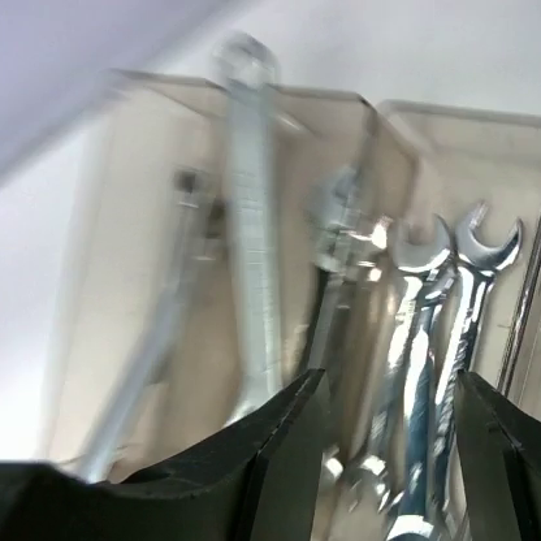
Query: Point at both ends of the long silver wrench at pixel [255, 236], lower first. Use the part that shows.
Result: [263, 420] and [247, 34]
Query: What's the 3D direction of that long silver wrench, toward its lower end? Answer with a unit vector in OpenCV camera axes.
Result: x=0.03, y=0.97, z=0.22
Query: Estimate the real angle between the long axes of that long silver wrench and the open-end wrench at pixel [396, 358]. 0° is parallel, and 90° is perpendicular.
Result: 16 degrees
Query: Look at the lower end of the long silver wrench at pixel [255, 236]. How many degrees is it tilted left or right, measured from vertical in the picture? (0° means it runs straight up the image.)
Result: Right by 2 degrees
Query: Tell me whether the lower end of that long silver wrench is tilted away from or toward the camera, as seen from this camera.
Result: Away
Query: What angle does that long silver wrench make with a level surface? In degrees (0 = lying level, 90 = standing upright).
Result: 17 degrees
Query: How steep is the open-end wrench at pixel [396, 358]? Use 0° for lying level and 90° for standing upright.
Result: 1 degree
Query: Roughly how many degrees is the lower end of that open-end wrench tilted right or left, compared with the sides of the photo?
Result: Left by 13 degrees
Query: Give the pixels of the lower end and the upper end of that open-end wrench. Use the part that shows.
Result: [363, 507] and [428, 215]
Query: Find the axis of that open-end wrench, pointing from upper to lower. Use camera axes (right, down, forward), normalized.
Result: x=-0.20, y=0.98, z=0.05
